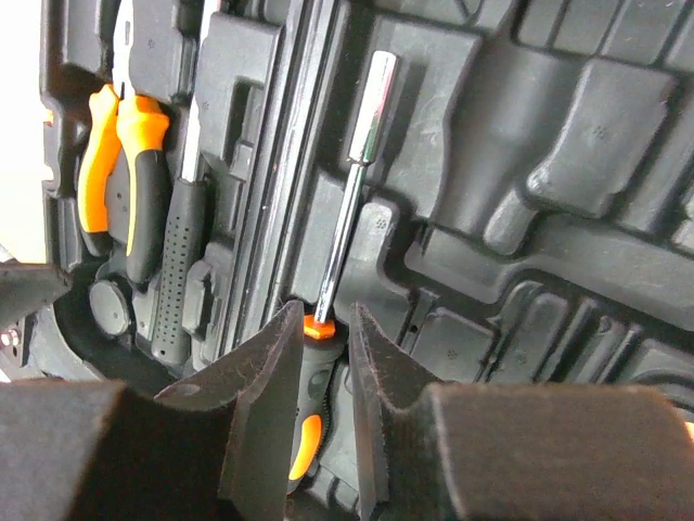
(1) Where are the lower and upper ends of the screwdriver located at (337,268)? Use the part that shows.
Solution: (293,493) and (380,50)
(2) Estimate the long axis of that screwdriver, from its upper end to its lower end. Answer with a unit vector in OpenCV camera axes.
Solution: (-0.19, 0.92, 0.35)
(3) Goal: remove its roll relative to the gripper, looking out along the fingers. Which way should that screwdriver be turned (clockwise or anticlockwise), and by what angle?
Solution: Turn it 12° anticlockwise.
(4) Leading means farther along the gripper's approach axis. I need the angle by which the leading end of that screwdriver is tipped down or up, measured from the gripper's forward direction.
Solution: 61° up.
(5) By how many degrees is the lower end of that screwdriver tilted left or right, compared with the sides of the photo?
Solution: 11° left.
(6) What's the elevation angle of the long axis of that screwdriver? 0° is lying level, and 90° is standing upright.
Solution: 0°.
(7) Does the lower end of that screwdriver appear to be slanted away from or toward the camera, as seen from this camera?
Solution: Away from the camera.
